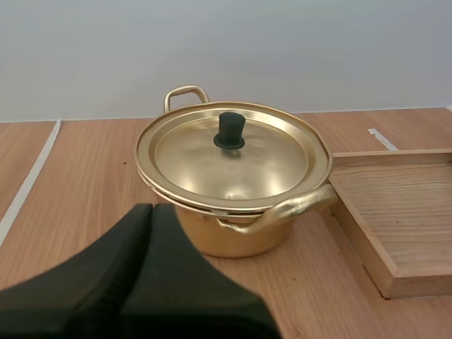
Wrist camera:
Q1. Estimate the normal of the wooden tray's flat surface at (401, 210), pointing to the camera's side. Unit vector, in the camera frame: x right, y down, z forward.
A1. [0.05, -0.80, -0.59]

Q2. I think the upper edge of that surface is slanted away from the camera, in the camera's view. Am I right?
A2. Yes

